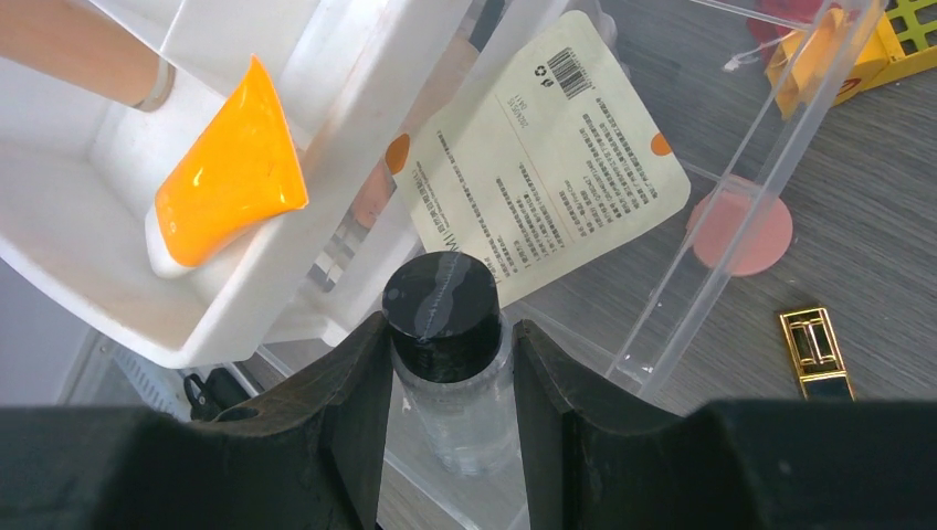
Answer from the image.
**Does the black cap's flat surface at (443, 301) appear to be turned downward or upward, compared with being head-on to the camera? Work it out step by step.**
Normal (right, down, forward): [-0.10, -0.60, -0.79]
Result: Up.

